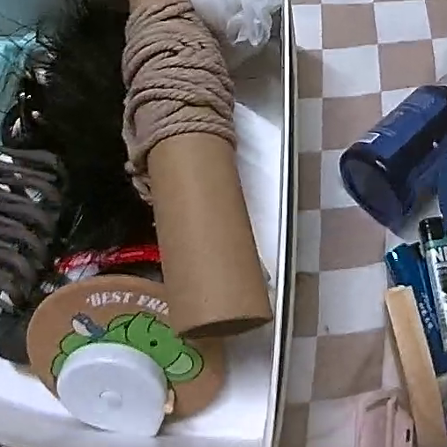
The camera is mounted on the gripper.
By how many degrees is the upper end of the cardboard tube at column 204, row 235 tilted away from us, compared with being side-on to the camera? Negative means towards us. 22
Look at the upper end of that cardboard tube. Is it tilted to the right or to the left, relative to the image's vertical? left
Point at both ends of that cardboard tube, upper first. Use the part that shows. column 187, row 133 and column 222, row 336
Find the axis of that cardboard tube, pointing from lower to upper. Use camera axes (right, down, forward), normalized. x=-0.17, y=-0.91, z=0.37
